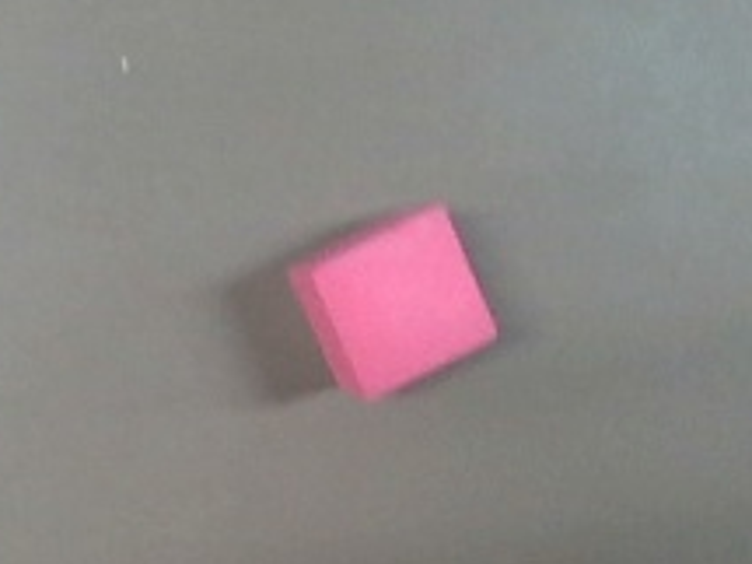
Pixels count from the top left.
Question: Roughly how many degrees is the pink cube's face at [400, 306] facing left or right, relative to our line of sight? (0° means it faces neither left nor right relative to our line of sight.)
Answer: 12 deg right

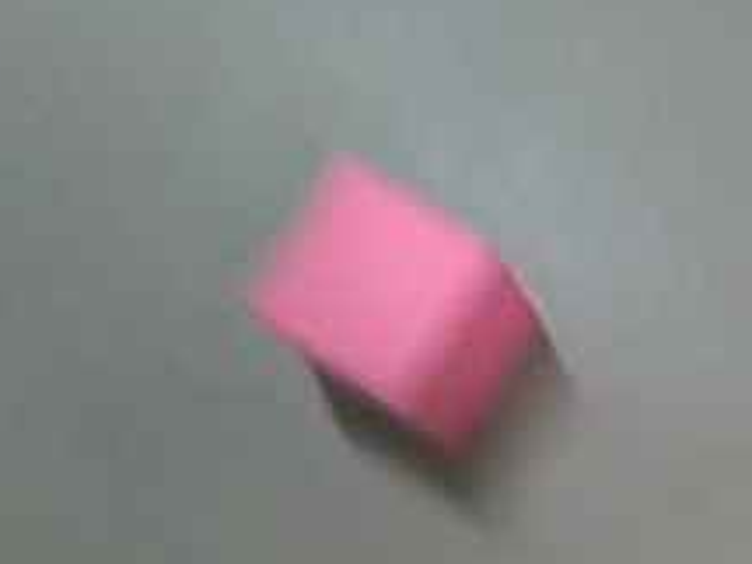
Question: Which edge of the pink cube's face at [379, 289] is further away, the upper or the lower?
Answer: The upper edge

